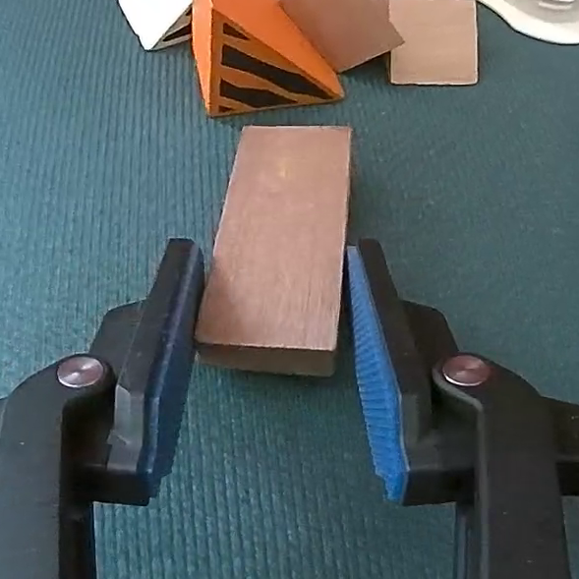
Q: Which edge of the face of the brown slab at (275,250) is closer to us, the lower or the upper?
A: Lower
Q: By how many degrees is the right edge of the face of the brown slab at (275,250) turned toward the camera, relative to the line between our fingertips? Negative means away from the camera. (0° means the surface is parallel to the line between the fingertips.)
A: 1
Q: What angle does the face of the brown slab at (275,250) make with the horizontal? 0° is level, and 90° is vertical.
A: 10°
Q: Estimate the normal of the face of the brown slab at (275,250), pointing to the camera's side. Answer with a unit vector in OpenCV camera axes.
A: x=0.00, y=-0.52, z=-0.85
